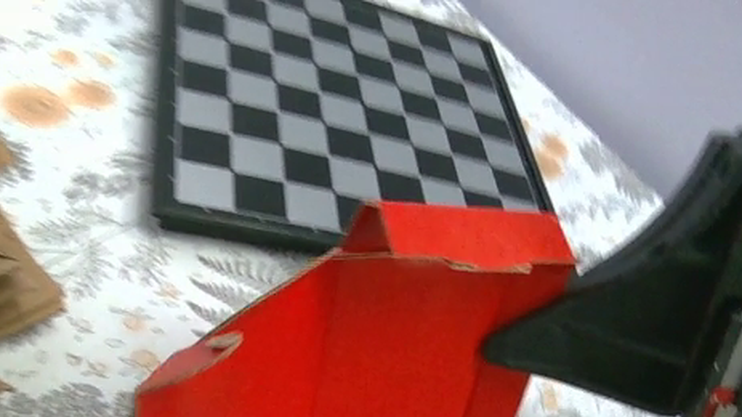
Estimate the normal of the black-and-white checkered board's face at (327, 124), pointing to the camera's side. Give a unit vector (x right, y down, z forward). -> x=0.39, y=-0.69, z=-0.61
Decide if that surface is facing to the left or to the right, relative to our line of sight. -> right
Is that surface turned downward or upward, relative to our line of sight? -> up
